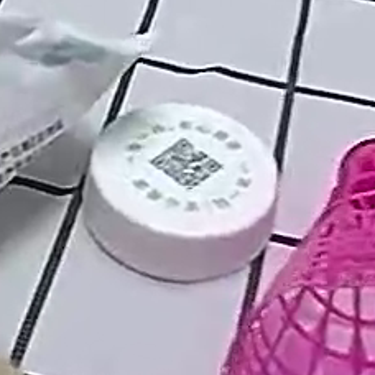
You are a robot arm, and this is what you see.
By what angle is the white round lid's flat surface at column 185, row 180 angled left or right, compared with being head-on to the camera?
9 degrees right.
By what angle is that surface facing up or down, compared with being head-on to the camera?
43 degrees up.
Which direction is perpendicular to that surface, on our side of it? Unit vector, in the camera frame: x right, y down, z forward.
x=0.12, y=-0.68, z=-0.73
